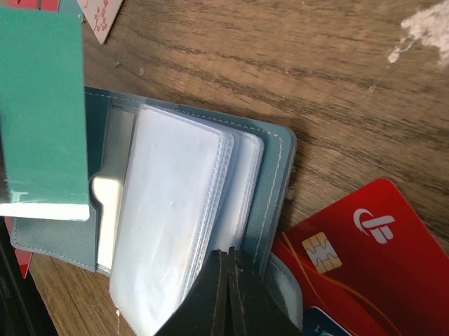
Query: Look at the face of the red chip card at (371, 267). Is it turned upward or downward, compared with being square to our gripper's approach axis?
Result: Up
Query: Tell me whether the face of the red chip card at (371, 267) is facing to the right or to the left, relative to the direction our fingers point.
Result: Left
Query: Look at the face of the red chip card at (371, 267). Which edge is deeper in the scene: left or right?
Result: Left
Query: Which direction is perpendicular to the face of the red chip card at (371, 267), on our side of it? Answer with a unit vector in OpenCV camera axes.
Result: [-0.63, 0.00, -0.78]
